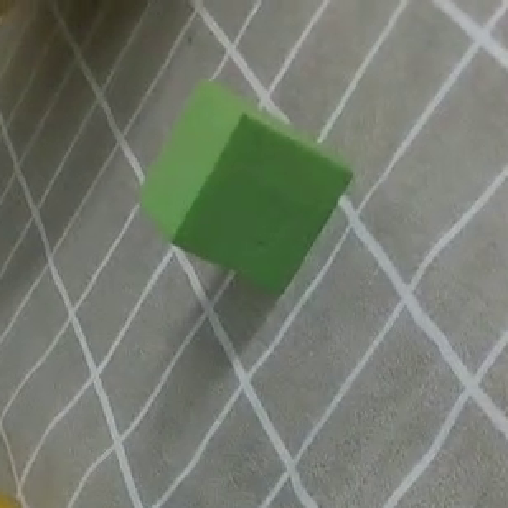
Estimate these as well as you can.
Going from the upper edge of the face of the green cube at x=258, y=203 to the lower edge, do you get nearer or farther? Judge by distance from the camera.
farther

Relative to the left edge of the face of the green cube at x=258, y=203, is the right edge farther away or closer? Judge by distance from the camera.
farther away

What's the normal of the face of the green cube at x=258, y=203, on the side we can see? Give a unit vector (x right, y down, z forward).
x=0.31, y=0.35, z=-0.88

